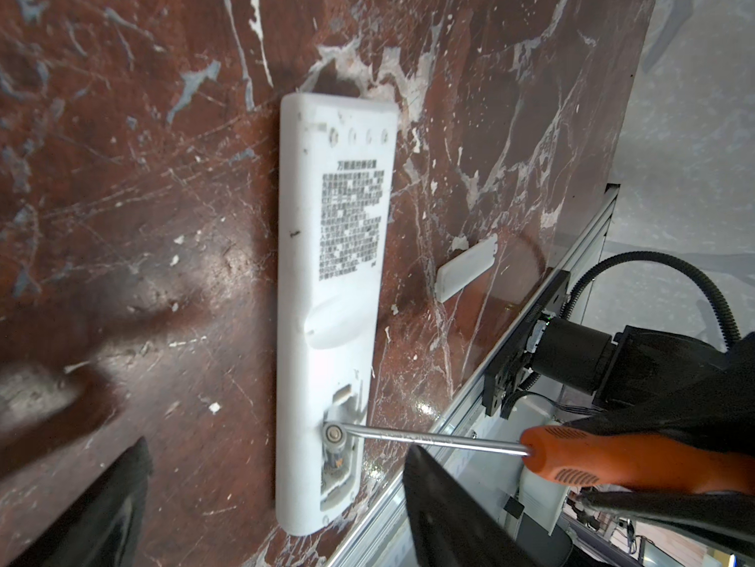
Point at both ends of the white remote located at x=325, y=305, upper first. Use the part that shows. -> x=343, y=93 and x=306, y=537
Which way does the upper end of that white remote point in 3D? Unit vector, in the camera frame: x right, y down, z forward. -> [0.13, -0.94, -0.32]
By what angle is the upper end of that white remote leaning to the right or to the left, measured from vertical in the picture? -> 5 degrees right.
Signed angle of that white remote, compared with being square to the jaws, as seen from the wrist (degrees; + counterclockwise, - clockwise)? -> -2
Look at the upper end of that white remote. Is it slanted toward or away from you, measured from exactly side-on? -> Toward.
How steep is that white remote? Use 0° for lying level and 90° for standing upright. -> 0 degrees.
